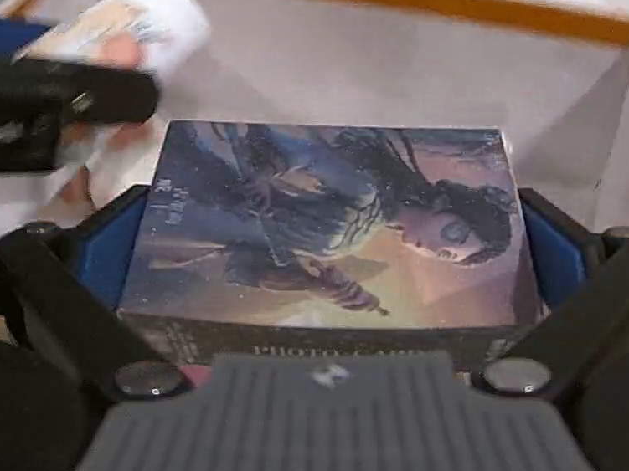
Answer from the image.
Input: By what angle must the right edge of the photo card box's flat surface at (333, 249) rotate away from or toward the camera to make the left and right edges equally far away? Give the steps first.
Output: Normal (right, down, forward): x=0.01, y=-0.52, z=-0.86
Result: Turn it toward the camera by 2 deg
